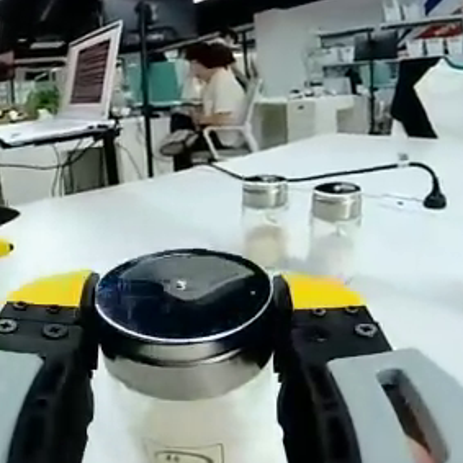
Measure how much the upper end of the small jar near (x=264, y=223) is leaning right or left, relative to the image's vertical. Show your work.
Ends: upper (x=264, y=176); lower (x=264, y=269)
Result: 0 degrees
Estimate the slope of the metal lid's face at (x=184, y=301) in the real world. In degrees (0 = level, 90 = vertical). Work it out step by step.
Normal (right, down, forward): (0.03, -0.83, -0.56)
Up: (-0.04, -0.91, -0.41)
Result: 11 degrees
